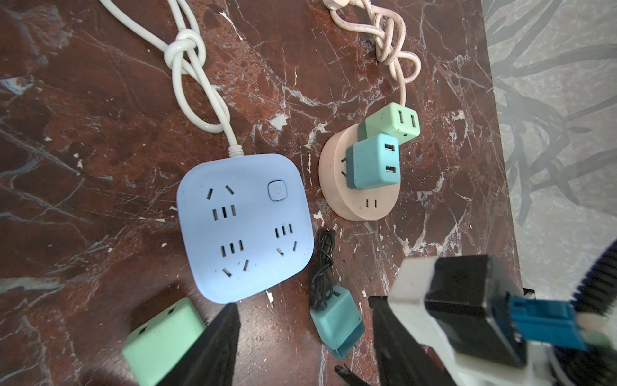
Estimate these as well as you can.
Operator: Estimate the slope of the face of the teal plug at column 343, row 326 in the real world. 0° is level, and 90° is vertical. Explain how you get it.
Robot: Normal (right, down, forward): [0.48, -0.11, -0.87]
Up: [0.50, -0.09, -0.86]
Result: 2°.
